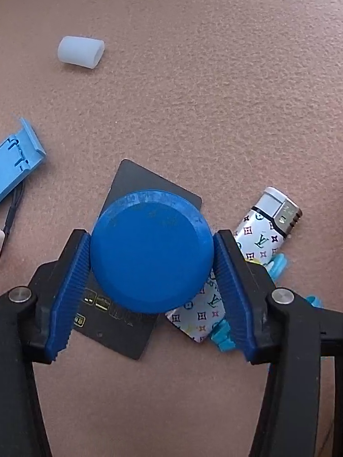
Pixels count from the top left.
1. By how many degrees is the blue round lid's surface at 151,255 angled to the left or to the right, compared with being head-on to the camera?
To the left by 5 degrees
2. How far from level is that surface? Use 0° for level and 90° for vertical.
12 degrees
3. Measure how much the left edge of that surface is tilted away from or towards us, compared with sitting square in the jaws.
Away from us by 6 degrees
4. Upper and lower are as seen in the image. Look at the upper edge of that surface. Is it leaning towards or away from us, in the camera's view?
Towards us
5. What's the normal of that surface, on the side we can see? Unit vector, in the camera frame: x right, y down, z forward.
x=-0.03, y=0.07, z=-1.00
